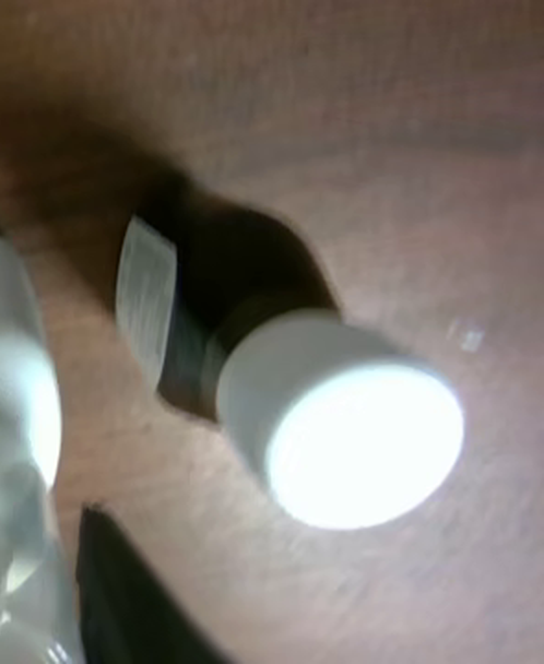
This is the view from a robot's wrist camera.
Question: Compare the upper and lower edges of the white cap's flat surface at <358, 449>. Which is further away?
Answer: lower

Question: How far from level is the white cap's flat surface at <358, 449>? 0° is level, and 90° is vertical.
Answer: 3 degrees

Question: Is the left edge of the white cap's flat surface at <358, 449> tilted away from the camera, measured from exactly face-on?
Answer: no

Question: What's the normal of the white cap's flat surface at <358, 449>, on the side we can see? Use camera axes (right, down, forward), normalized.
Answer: x=0.35, y=0.35, z=-0.87

